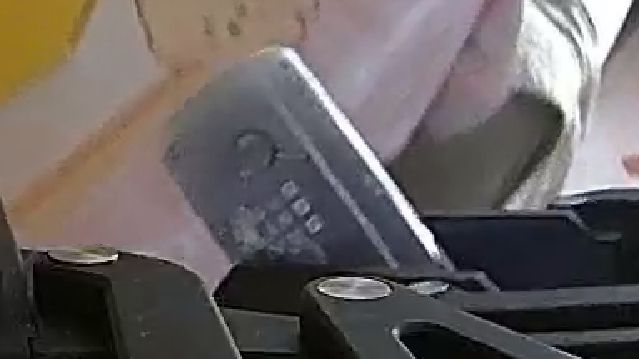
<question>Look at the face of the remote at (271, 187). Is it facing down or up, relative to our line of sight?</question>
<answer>down</answer>
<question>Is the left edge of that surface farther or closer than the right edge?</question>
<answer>farther</answer>
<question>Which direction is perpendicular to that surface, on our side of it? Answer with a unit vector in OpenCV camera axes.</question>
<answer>[-0.39, 0.18, -0.91]</answer>
